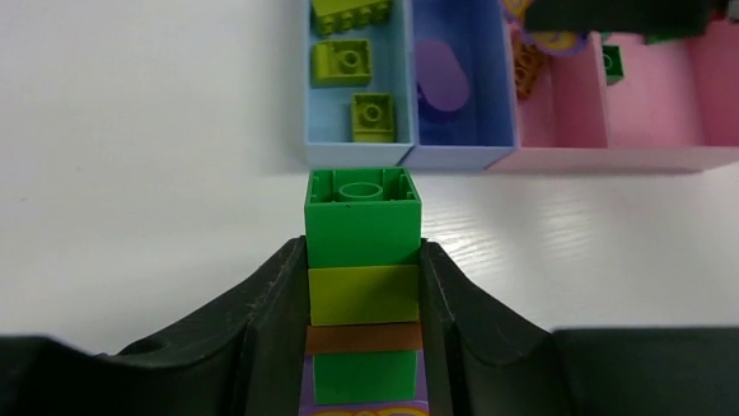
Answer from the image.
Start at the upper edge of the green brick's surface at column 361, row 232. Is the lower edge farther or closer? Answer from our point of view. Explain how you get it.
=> Normal (right, down, forward): x=0.05, y=0.35, z=-0.94
Result: farther
